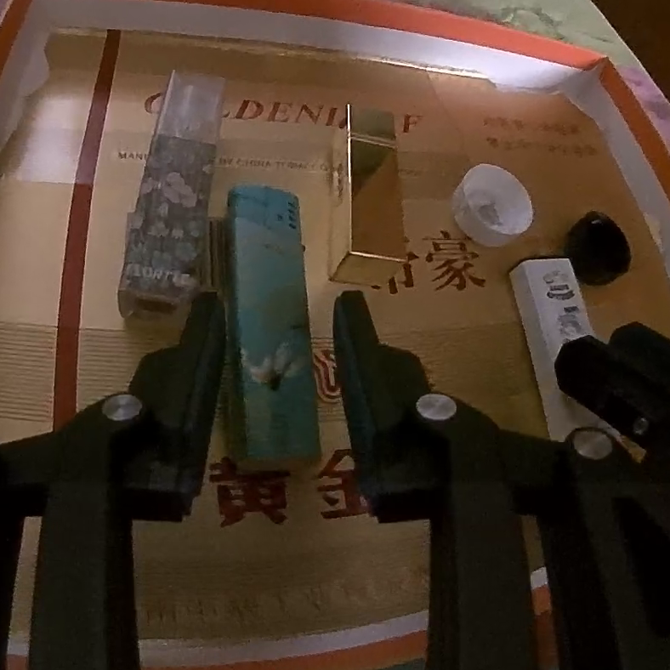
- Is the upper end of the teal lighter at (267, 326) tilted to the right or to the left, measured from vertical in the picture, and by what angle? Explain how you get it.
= Ends: upper (262, 185); lower (275, 466)
Result: left by 3°
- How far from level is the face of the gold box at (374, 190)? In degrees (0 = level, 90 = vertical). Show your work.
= Normal (right, down, forward): x=0.30, y=-0.32, z=-0.90
Up: x=0.31, y=-0.38, z=-0.87
Result: 4°
